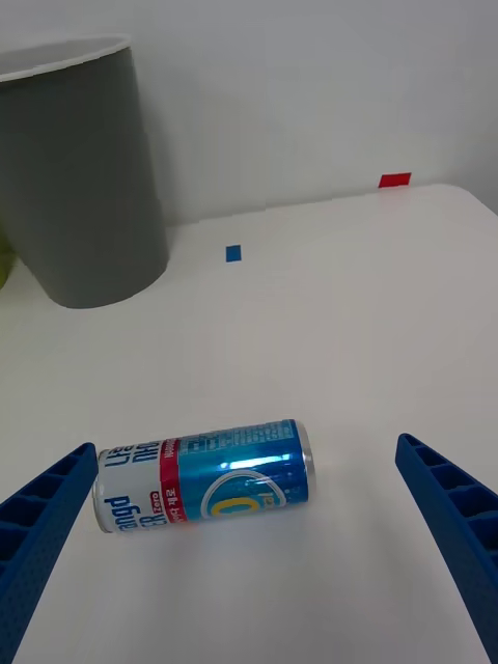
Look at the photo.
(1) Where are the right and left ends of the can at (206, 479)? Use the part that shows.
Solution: (312, 459) and (93, 500)
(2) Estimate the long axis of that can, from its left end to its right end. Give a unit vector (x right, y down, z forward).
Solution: (0.98, -0.19, 0.02)
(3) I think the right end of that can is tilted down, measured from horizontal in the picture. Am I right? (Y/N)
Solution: N
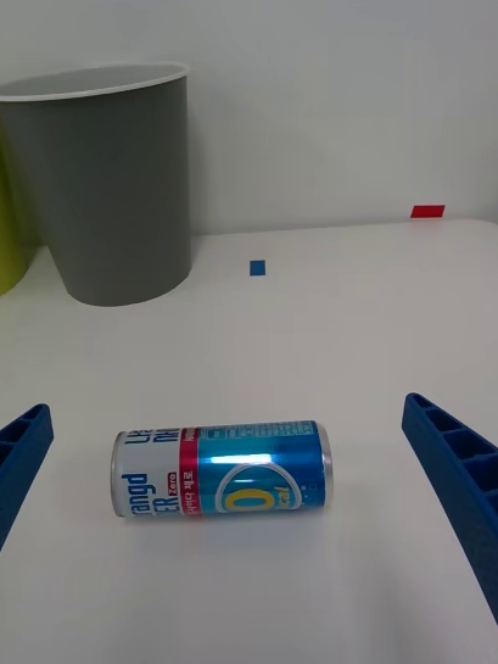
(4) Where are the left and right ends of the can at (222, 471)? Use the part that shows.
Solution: (111, 475) and (332, 466)
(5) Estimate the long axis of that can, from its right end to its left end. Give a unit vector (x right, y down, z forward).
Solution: (-1.00, 0.06, -0.01)
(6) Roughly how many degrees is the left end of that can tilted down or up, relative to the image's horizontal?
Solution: Down by 2 degrees.
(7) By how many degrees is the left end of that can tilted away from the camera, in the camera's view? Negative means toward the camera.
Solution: 4
